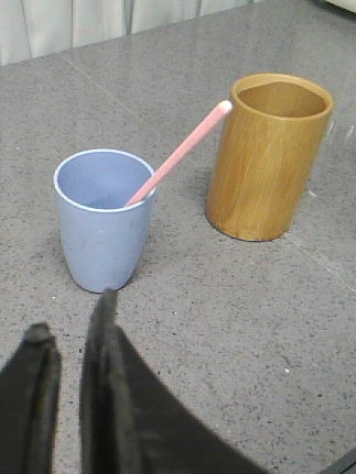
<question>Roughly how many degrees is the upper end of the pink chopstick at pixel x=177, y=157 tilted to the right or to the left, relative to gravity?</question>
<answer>right by 30 degrees</answer>
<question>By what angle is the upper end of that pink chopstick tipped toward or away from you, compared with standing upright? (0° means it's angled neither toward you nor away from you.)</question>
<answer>toward by 3 degrees</answer>
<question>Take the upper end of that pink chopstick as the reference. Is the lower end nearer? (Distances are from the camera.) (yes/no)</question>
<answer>no</answer>
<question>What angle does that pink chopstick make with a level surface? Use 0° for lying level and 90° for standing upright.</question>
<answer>60 degrees</answer>
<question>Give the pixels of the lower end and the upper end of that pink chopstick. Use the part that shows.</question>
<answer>x=127, y=208 and x=230, y=102</answer>
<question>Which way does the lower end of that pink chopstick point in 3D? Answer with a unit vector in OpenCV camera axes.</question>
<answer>(-0.60, 0.53, 0.60)</answer>
